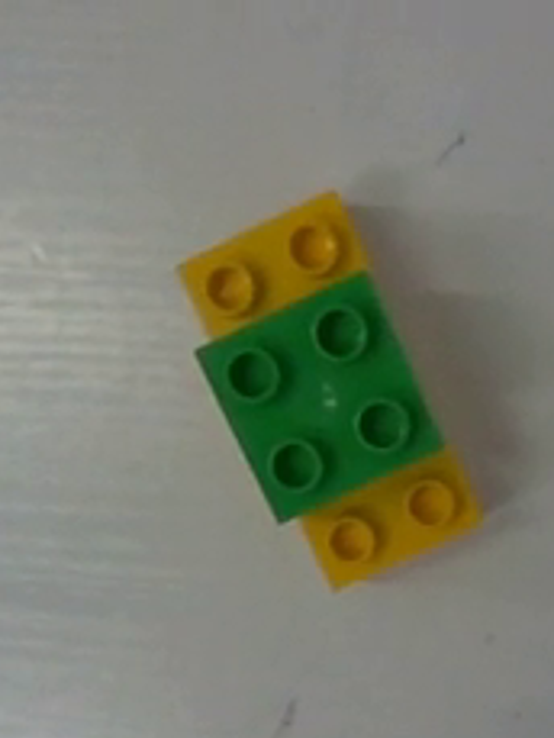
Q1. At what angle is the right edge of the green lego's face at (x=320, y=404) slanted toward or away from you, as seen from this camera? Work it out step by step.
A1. Normal (right, down, forward): [-0.12, 0.03, -0.99]
Result: Toward by 5 degrees

